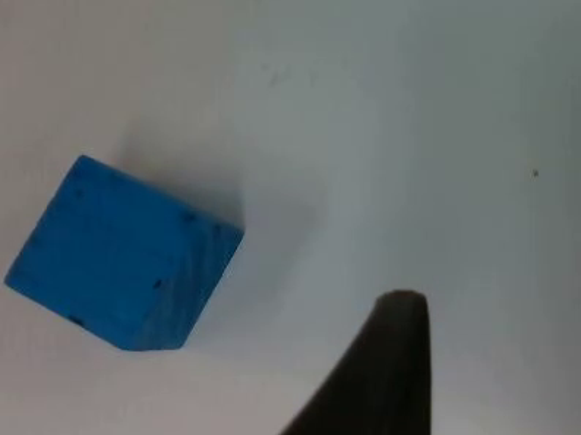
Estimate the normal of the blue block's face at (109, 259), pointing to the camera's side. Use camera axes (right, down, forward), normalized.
[-0.23, -0.14, -0.96]
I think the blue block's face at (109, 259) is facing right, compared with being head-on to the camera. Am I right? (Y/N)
N
